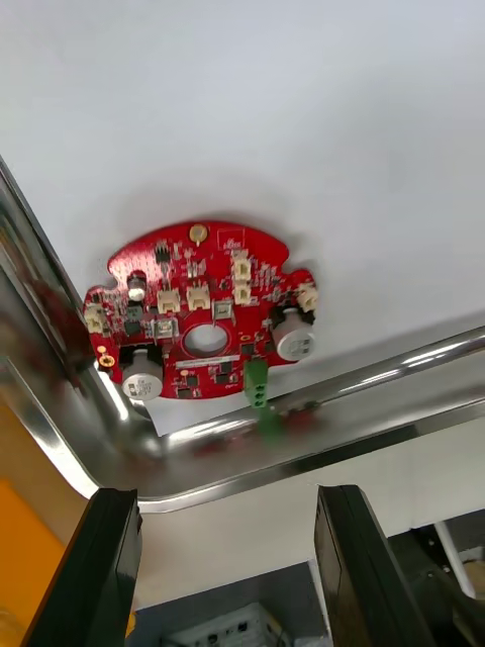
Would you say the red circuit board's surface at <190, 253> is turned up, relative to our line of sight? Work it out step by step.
Normal (right, down, forward): (0.17, 0.63, -0.76)
Result: no
